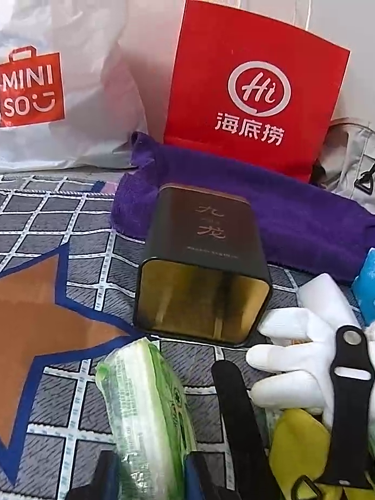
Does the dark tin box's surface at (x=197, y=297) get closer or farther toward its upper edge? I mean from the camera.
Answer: closer
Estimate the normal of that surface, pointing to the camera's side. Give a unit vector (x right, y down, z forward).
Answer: [-0.04, 0.53, -0.84]
